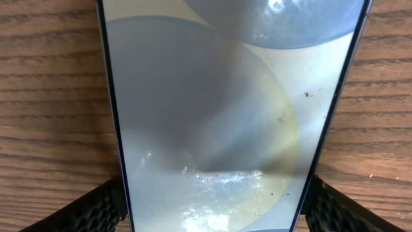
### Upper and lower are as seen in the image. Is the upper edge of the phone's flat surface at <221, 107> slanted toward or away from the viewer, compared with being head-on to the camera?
Toward.

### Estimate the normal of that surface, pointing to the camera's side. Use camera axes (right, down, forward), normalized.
[-0.01, 0.41, -0.91]

